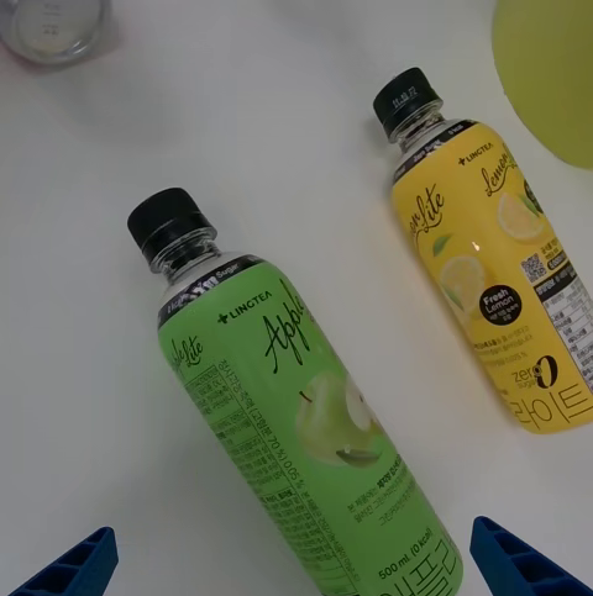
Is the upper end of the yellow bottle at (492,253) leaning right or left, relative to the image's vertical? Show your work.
Ends: upper (396,77); lower (582,423)
Result: Left.
